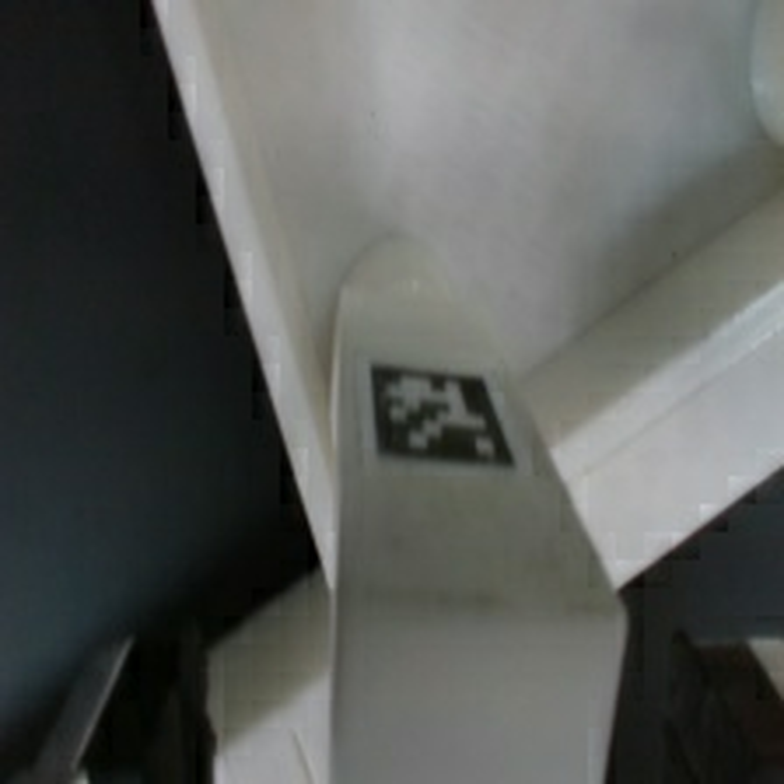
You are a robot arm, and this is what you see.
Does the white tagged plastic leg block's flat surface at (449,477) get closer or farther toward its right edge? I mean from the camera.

Farther.

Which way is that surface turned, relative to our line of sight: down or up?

Up.

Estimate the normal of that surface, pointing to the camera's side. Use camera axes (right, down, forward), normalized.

[0.09, -0.93, -0.36]

